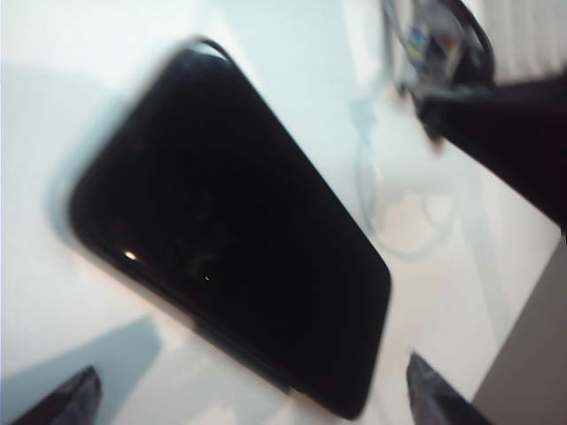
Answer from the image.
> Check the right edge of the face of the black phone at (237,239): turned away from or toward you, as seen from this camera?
away
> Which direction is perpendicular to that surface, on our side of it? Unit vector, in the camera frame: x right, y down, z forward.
[0.77, -0.05, -0.63]
